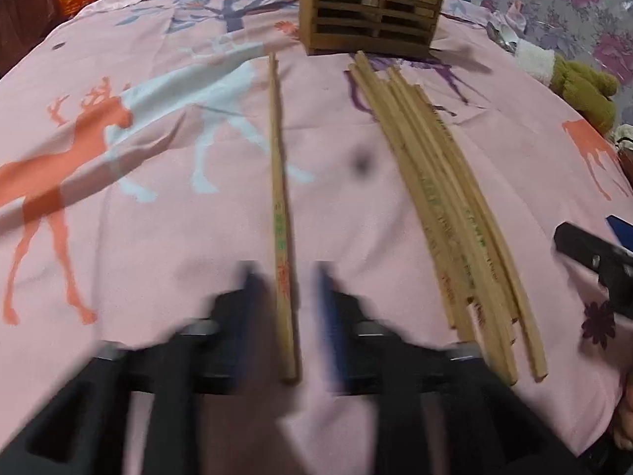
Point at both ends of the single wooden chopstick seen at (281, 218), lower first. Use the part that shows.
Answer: (291, 384) and (273, 52)
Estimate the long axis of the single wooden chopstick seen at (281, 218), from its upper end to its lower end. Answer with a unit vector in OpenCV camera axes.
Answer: [0.11, 0.85, -0.52]
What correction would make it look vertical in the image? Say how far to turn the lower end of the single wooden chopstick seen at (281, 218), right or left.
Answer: Turn it left by 3°
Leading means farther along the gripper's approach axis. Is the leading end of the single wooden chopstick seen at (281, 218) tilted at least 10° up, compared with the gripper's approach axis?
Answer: Yes
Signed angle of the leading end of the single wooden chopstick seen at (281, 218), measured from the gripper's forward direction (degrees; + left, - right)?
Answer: 4
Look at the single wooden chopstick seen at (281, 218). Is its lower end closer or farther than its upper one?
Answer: Closer
